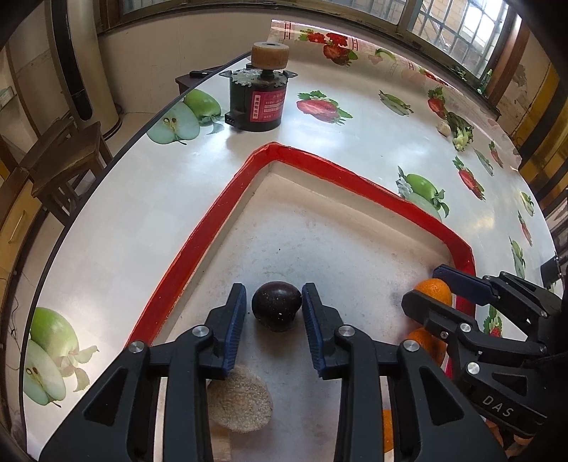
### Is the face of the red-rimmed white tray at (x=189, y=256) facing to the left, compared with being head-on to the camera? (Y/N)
N

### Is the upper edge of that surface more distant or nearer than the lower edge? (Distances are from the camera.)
Nearer

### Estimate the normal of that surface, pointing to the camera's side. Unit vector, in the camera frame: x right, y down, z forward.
x=0.91, y=0.29, z=-0.29

